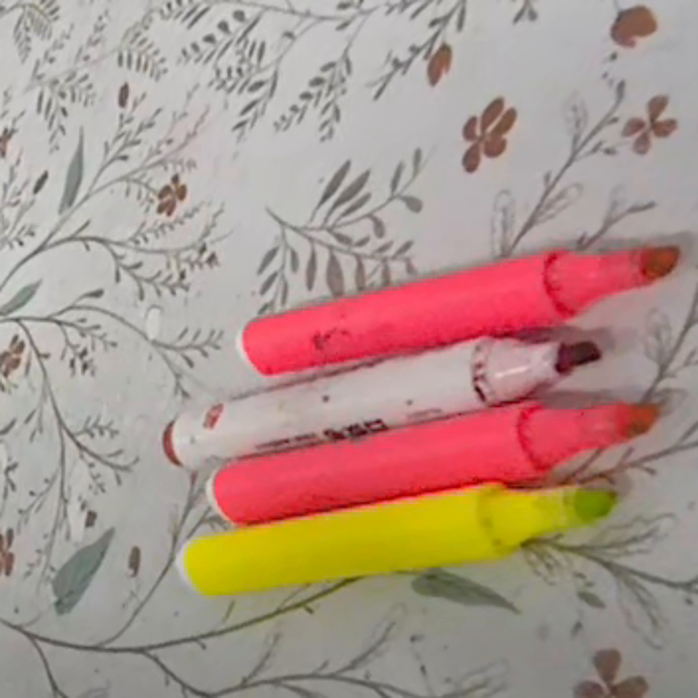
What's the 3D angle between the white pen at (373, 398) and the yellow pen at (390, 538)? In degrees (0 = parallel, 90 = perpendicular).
2 degrees.

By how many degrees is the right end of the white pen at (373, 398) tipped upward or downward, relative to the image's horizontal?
Up by 12 degrees.

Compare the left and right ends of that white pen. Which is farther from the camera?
Left.

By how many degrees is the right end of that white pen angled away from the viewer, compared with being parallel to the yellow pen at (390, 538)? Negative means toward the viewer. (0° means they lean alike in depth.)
-1

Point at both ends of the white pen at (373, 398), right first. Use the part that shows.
(600, 349) and (163, 443)

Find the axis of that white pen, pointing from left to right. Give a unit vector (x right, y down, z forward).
(0.75, -0.18, -0.63)

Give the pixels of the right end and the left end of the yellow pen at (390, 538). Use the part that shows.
(614, 502) and (183, 571)

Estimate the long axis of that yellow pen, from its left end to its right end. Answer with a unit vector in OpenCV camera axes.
(0.76, -0.21, -0.62)

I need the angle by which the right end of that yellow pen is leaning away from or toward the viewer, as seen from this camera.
Toward by 39 degrees.

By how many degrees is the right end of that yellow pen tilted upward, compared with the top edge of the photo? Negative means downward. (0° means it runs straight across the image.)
9

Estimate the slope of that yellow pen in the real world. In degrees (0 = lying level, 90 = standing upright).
2 degrees.

